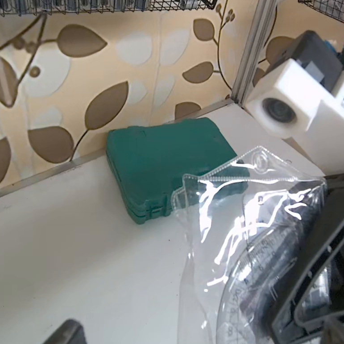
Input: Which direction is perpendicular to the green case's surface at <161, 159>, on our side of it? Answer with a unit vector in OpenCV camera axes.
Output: [0.13, -0.69, -0.71]
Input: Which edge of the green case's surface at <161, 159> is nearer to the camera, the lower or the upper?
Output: lower
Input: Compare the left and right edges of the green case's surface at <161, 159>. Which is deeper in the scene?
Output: right
